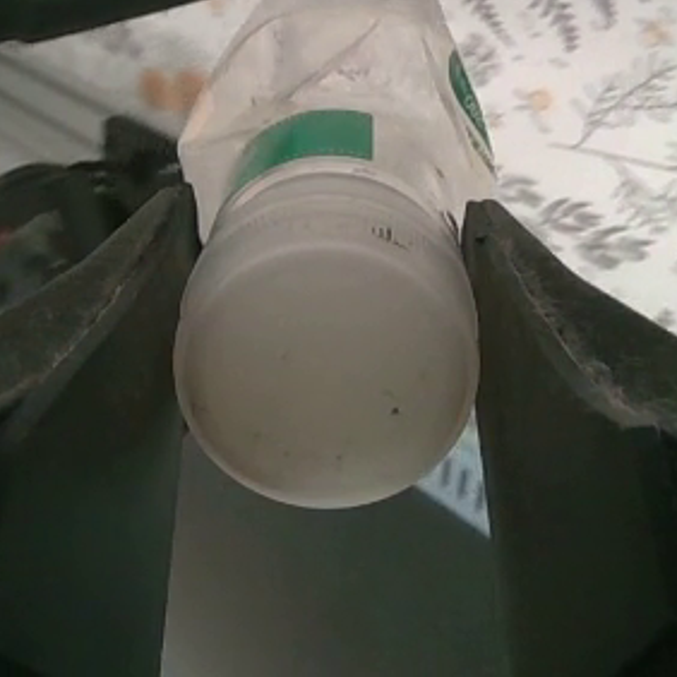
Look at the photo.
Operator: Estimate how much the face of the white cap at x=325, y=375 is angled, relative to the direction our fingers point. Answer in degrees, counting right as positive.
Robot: -1
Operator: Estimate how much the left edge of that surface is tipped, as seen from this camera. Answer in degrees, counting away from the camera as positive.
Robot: 2
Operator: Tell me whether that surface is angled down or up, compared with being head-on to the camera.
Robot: Down
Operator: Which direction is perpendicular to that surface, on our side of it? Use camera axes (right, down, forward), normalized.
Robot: x=-0.02, y=0.44, z=-0.90
